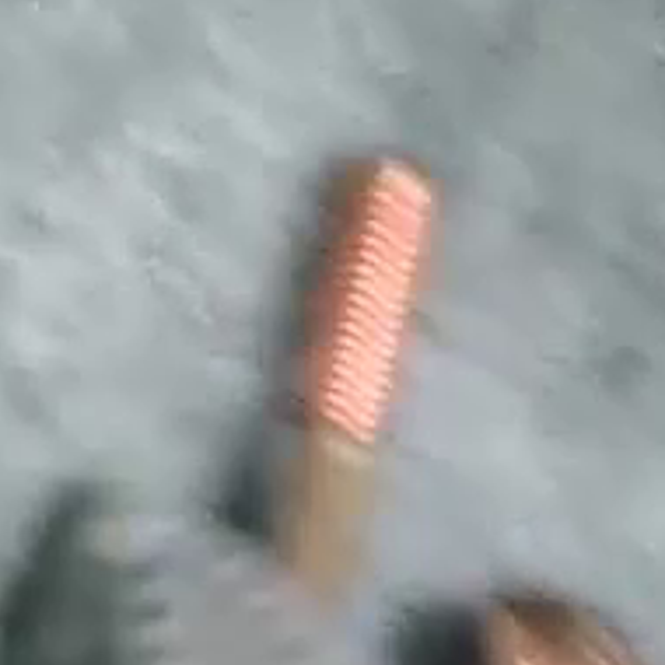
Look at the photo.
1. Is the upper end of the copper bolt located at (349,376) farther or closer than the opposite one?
closer
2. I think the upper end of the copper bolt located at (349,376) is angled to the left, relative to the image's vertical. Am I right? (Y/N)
N
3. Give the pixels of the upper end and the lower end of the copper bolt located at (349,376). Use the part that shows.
(387,157) and (311,594)
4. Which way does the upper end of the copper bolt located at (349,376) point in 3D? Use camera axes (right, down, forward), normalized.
x=0.16, y=-0.94, z=-0.30
